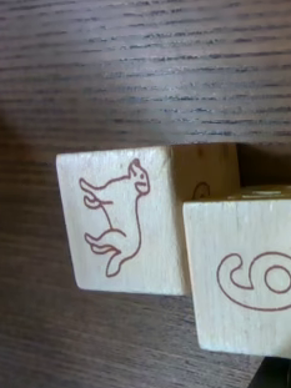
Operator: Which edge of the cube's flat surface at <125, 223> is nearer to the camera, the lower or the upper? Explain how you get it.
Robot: Normal (right, down, forward): (-0.62, 0.17, -0.77)
Result: the upper edge
